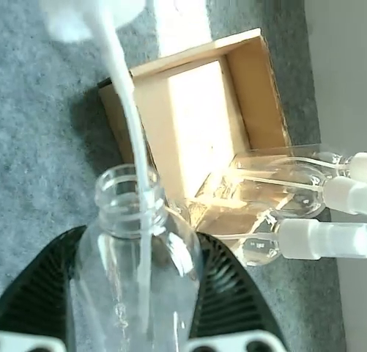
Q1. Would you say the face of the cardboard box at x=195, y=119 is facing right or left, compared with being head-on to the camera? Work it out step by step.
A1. Normal (right, down, forward): x=0.69, y=0.00, z=-0.73
Result: right

